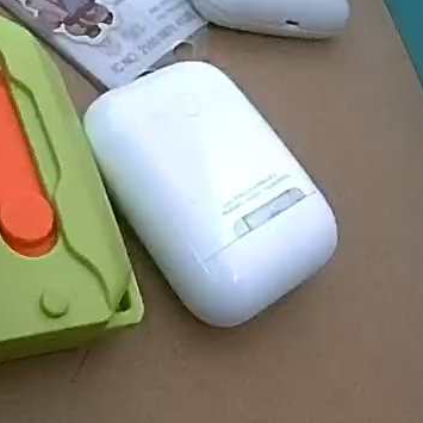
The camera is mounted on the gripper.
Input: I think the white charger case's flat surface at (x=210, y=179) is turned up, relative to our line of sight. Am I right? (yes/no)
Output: Yes
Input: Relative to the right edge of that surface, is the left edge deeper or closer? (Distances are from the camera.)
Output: Closer
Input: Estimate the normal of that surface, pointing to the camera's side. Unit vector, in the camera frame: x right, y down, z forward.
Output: x=0.38, y=-0.50, z=-0.78
